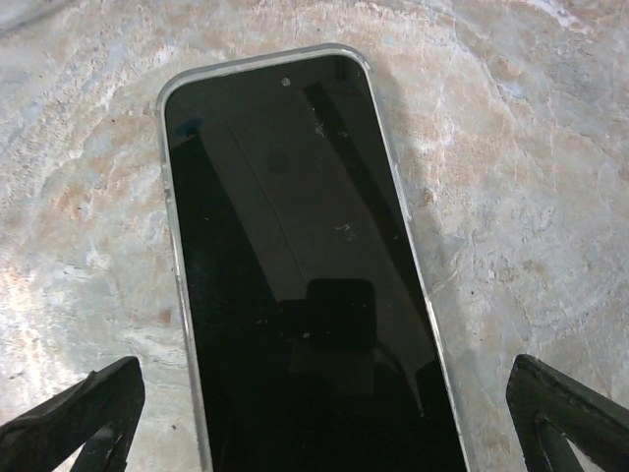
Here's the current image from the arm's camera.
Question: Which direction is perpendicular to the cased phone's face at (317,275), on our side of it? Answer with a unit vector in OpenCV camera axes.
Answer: x=-0.02, y=-0.21, z=-0.98

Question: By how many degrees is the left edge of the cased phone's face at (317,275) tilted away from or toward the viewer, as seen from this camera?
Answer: 1° away from the viewer

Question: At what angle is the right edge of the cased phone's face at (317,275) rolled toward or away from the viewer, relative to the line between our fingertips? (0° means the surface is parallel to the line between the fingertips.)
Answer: 0°

